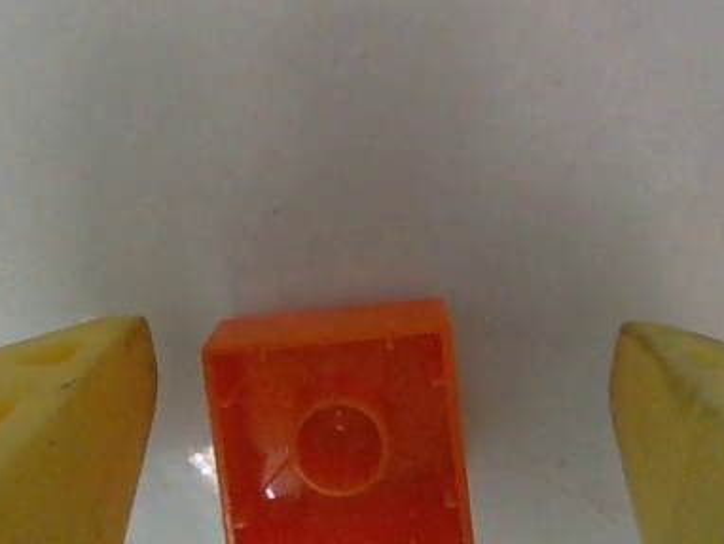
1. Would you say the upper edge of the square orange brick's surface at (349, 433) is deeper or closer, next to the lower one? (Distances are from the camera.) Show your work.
Normal (right, down, forward): (-0.05, 0.26, -0.96)
Result: closer
